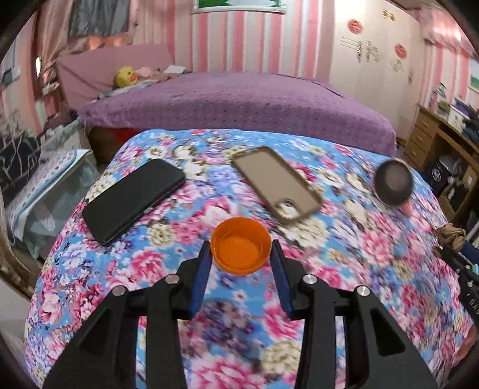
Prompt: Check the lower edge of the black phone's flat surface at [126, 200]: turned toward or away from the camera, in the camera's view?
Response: toward the camera

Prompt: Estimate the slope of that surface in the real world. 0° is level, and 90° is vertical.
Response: 5°

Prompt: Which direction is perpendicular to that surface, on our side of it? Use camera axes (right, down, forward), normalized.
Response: [0.09, -0.70, -0.71]

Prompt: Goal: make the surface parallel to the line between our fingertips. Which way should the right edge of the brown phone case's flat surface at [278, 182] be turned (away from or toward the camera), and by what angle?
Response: 0°

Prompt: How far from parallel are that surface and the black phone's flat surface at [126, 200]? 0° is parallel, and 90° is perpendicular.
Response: 5°

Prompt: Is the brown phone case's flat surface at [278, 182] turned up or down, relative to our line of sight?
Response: up

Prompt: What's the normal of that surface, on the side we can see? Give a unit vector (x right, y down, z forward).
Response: [0.01, -0.69, -0.73]

